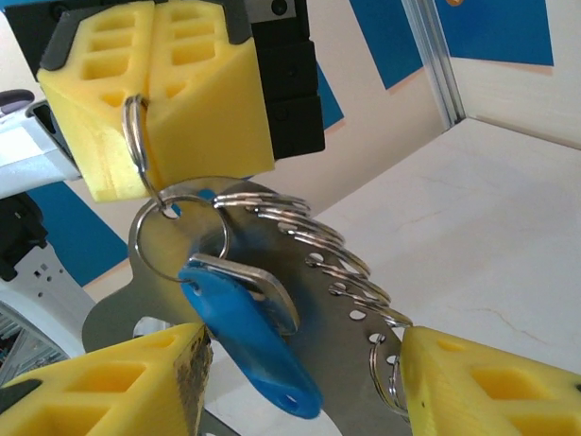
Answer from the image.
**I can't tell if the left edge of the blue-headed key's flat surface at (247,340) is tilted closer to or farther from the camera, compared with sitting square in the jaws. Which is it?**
farther

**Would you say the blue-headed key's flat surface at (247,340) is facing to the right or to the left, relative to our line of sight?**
left

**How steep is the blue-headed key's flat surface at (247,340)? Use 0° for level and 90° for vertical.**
82°

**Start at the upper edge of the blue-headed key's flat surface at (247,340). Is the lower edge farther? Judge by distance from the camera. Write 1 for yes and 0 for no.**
1

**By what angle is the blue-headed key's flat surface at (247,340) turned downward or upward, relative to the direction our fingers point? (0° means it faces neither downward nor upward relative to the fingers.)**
down by 7°

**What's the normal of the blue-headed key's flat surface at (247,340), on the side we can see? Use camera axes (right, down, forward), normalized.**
(-0.33, 0.55, -0.77)

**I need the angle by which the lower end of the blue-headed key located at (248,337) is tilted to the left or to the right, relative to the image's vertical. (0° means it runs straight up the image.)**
right by 40°

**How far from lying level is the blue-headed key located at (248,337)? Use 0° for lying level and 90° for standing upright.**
81°

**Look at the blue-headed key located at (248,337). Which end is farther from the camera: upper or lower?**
lower

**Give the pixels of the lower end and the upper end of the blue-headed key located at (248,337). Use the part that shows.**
(315,417) and (187,263)

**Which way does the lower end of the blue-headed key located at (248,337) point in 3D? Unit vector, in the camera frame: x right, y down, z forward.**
(0.51, 0.78, 0.36)

